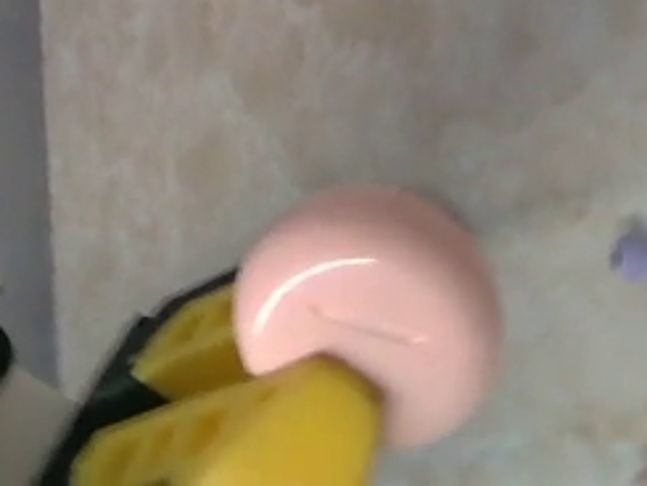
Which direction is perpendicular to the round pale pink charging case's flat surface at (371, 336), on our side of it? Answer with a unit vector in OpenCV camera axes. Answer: x=-0.17, y=0.47, z=-0.86
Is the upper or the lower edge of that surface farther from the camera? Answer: the lower edge
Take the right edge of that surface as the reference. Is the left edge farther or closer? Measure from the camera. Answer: farther
